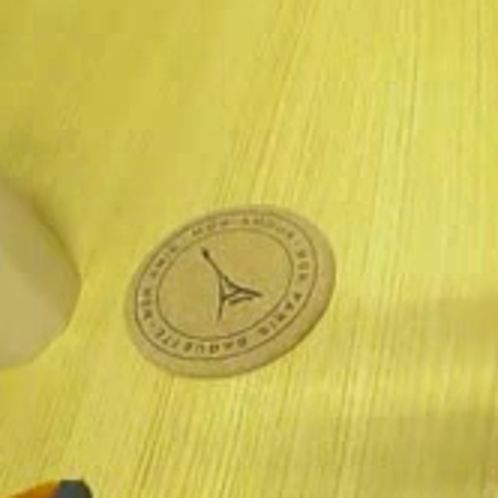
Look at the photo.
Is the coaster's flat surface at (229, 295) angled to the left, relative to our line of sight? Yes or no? yes
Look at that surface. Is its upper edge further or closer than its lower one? further
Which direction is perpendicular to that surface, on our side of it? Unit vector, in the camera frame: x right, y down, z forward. [-0.39, -0.57, -0.72]
